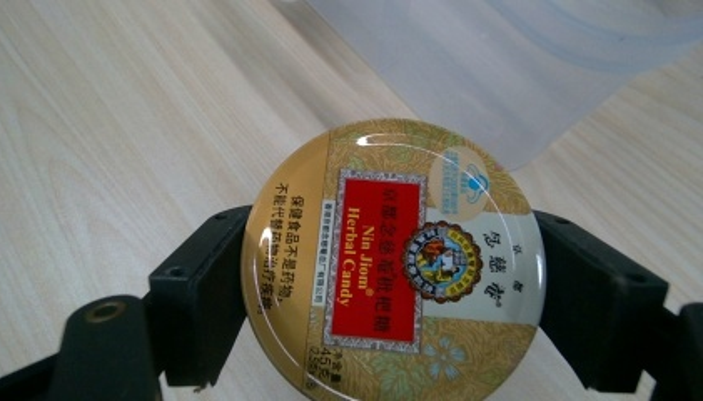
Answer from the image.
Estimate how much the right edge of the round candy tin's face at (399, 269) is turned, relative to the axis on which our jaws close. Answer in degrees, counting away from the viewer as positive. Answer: -2
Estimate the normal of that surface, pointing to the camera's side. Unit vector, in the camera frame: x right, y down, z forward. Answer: x=-0.01, y=-0.26, z=-0.97
